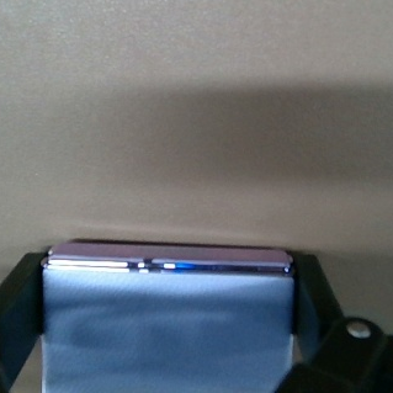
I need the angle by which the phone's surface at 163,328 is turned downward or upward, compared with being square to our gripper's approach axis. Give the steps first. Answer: Normal (right, down, forward): [-0.03, 0.29, -0.96]
Fingers: [0.01, -0.31, 0.95]
Result: Up by 1°
